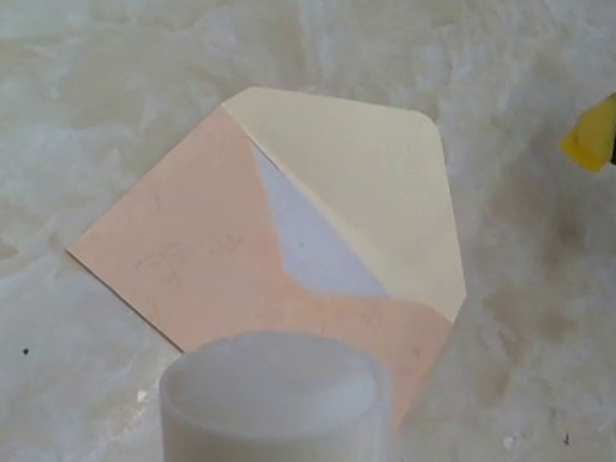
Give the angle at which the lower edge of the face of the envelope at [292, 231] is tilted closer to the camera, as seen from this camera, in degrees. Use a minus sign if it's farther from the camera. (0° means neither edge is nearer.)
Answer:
29
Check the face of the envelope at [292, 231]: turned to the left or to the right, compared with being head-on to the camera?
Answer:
right
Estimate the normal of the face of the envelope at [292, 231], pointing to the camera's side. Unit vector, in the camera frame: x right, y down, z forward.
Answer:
x=0.48, y=-0.43, z=-0.77
